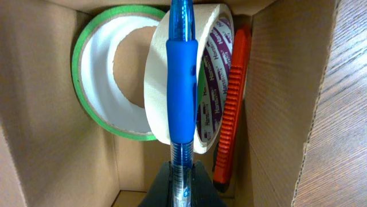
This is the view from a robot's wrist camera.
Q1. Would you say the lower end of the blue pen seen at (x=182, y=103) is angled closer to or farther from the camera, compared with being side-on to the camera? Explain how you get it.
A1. Ends: lower (x=181, y=206); upper (x=183, y=0)
Axis, upper to lower (right, down, forward): x=-0.01, y=0.97, z=0.25
Result: farther from the camera

